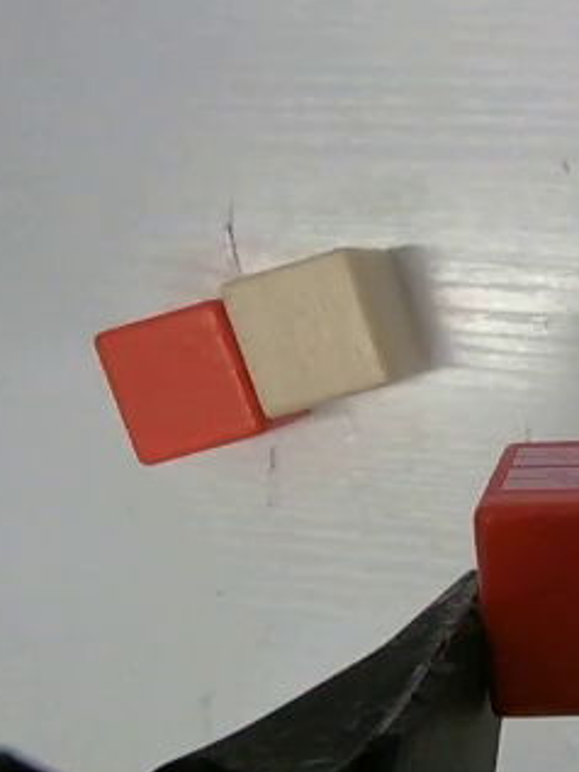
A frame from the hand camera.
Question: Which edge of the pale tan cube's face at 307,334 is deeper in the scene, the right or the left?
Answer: left

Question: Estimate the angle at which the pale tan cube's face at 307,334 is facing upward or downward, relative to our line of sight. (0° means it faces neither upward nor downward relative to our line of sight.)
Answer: 1° down

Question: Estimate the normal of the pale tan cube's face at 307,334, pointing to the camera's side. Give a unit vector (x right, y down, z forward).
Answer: (-0.34, 0.07, -0.94)

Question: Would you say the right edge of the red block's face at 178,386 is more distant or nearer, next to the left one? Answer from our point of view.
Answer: nearer

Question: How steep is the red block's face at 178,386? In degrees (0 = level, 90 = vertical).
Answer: 1°

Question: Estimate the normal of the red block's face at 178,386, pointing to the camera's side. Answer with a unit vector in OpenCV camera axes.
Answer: (-0.35, 0.09, -0.93)

